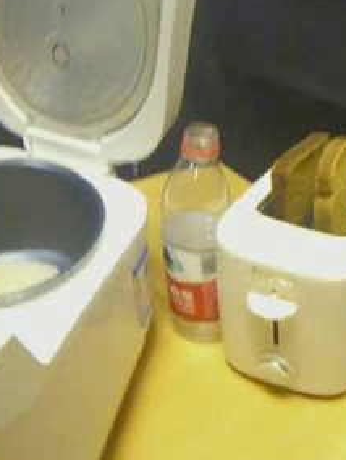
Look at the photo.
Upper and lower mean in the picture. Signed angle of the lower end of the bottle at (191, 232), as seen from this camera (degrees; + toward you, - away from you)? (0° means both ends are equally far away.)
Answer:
-25
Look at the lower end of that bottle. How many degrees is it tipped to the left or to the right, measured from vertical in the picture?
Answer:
Left by 3°
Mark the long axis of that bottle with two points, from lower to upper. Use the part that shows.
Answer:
(193, 342) and (204, 123)
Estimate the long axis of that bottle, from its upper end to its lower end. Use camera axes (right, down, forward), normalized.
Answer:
[-0.05, 0.91, 0.40]
